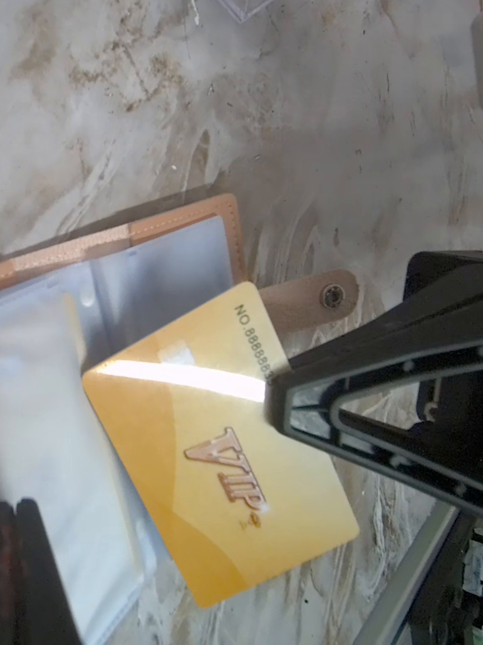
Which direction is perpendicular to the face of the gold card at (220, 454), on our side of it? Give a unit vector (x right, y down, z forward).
x=0.44, y=0.24, z=-0.87

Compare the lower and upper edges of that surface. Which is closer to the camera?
The upper edge

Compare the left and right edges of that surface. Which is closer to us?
The left edge

